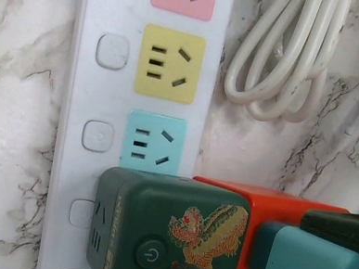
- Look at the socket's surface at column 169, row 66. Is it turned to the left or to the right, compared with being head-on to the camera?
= Right
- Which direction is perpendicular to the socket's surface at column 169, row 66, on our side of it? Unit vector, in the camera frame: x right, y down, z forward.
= [0.34, 0.01, -0.94]
